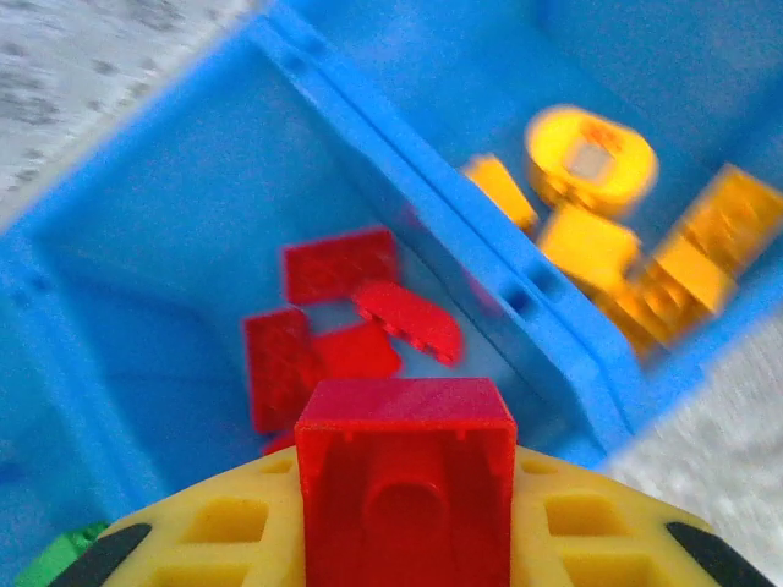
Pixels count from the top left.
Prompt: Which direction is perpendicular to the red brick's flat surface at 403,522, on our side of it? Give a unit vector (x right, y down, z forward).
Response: x=-0.04, y=0.00, z=-1.00

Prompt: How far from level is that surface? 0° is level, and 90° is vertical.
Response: 15°

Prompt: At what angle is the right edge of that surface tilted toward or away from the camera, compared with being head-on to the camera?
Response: 1° toward

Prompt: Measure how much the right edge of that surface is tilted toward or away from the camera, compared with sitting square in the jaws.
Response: 1° toward

